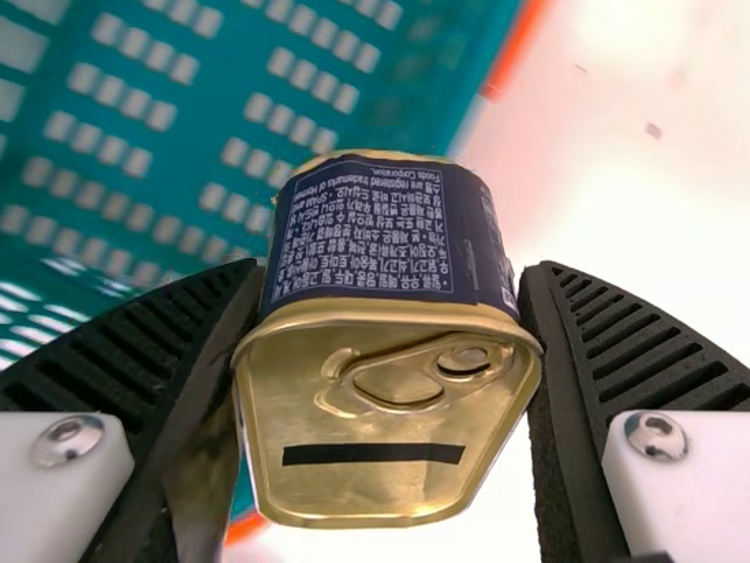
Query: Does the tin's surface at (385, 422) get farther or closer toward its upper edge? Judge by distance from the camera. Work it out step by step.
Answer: Normal (right, down, forward): [0.02, 0.67, -0.74]
Result: Closer
